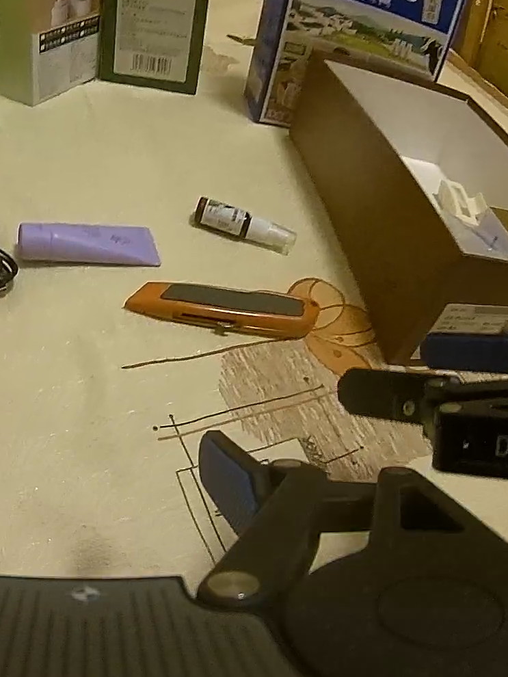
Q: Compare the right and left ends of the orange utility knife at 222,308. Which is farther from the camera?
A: right
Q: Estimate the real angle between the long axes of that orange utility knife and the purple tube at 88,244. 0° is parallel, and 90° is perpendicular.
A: 23 degrees
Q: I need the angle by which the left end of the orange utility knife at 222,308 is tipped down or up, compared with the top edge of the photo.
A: up by 8 degrees
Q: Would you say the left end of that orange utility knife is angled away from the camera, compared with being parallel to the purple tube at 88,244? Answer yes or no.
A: yes
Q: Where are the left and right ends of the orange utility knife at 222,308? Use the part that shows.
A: 125,295 and 318,322
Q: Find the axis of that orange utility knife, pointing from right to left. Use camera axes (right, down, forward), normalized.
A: x=-0.96, y=-0.14, z=-0.23
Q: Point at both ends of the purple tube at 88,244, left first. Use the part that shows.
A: 16,241 and 160,249
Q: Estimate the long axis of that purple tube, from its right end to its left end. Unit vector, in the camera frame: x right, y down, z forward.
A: x=-0.82, y=0.01, z=-0.58
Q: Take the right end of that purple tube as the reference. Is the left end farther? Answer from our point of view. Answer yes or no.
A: no
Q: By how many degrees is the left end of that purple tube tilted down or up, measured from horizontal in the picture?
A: up by 3 degrees
